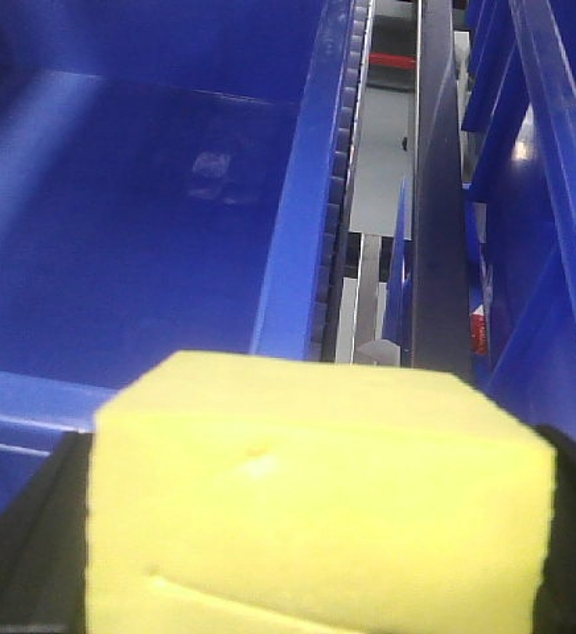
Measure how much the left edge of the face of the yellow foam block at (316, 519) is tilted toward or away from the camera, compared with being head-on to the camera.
3 degrees toward the camera
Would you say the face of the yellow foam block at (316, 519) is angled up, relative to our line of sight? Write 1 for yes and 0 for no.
0
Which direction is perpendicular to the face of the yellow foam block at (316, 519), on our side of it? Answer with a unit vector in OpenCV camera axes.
[0.00, 0.20, -0.98]
